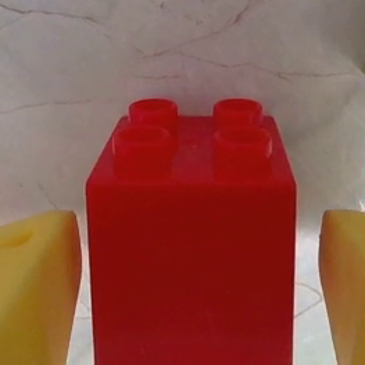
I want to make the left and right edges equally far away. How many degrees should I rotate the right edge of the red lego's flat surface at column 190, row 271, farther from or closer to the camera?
Turn it 1° farther from the camera
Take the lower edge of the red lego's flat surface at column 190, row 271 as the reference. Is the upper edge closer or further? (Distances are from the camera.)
Closer
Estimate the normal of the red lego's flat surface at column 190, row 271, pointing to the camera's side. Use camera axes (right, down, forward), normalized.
x=-0.03, y=0.44, z=-0.90
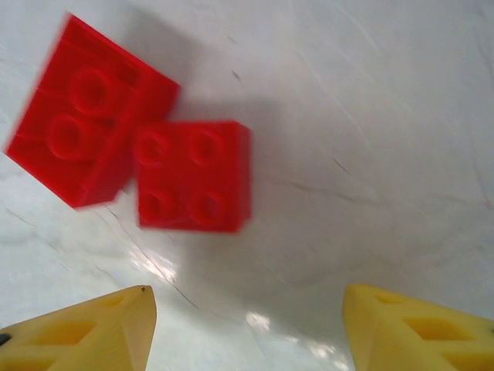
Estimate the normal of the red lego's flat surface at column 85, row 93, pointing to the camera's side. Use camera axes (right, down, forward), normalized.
x=-0.16, y=0.14, z=-0.98
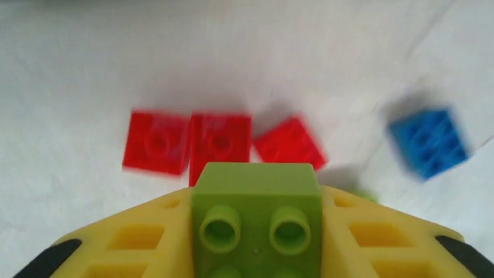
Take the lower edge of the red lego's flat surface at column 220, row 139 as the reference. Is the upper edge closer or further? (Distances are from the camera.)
Closer
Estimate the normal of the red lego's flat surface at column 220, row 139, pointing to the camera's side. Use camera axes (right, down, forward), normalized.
x=0.03, y=0.14, z=-0.99
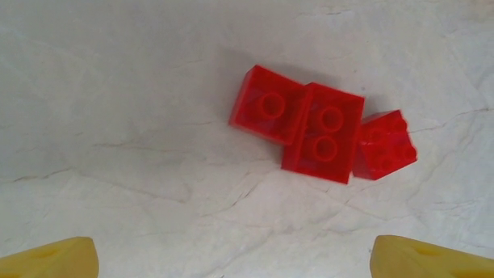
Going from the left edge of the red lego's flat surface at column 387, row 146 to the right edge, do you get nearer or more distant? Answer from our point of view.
More distant
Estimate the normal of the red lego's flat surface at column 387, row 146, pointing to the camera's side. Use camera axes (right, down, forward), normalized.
x=0.21, y=0.02, z=-0.98
